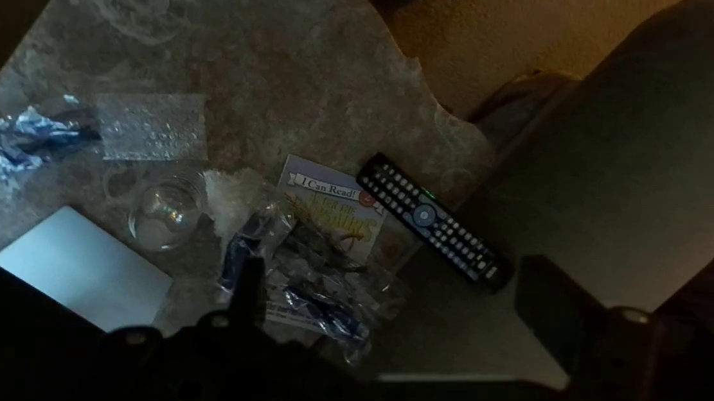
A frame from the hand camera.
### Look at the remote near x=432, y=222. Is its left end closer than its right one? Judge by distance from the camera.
nope

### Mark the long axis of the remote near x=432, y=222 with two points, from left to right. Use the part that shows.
x=365, y=163 and x=504, y=285

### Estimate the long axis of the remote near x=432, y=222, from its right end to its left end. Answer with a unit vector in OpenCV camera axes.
(-0.69, -0.65, 0.31)

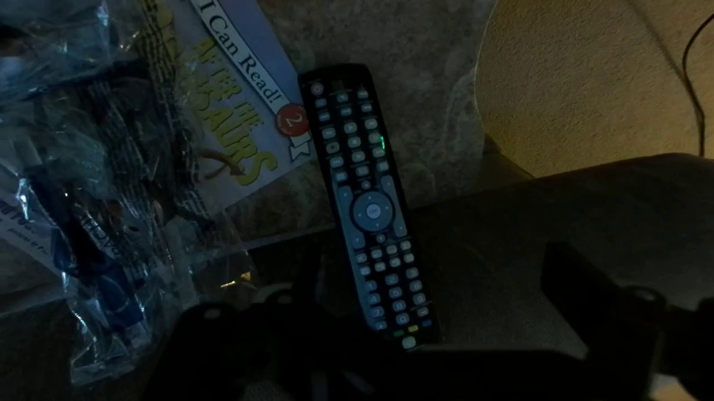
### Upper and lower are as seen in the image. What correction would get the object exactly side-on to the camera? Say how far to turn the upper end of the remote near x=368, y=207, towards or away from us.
turn it 3 deg towards us

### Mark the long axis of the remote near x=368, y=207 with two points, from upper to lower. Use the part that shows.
x=331, y=65 and x=405, y=350

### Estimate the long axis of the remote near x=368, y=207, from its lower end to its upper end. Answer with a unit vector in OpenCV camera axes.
(-0.25, -0.97, 0.07)

